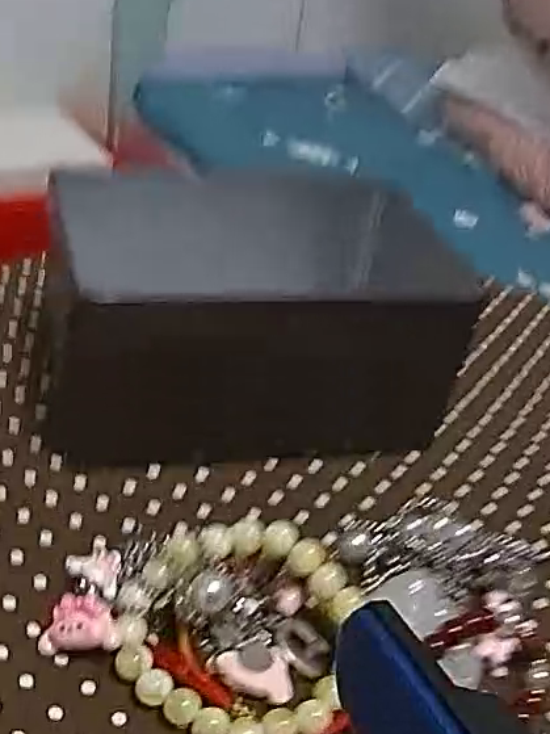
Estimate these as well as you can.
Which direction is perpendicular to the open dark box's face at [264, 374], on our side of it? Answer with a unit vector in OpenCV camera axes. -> (0.30, 0.60, -0.74)
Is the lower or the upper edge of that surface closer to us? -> Upper
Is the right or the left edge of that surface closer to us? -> Left
